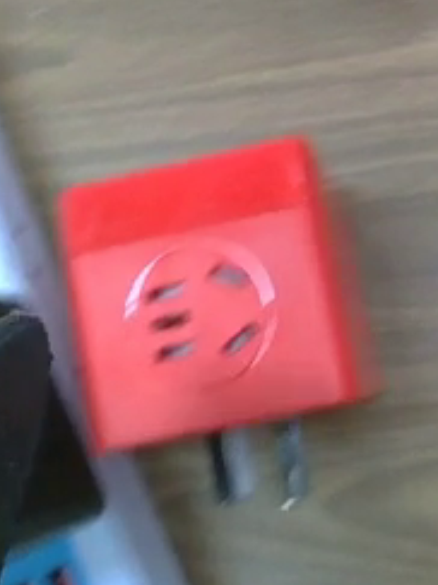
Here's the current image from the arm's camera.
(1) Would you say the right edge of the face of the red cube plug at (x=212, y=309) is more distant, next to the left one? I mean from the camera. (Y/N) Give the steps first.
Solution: Normal (right, down, forward): [-0.25, -0.10, -0.96]
Result: N
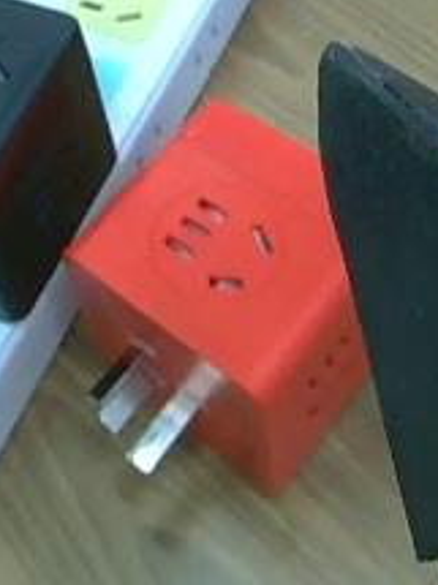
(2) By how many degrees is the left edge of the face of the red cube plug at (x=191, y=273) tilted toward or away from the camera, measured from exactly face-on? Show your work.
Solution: Normal (right, down, forward): [-0.08, -0.48, -0.88]
Result: 6 deg away from the camera.
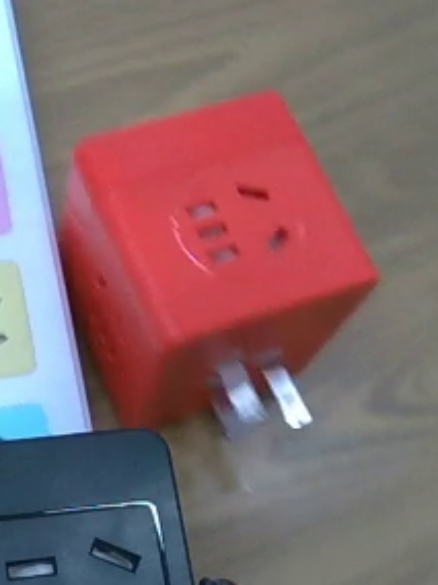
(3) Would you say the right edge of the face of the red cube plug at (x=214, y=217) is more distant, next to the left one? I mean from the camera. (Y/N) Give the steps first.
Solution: Normal (right, down, forward): [0.28, -0.50, -0.82]
Result: Y
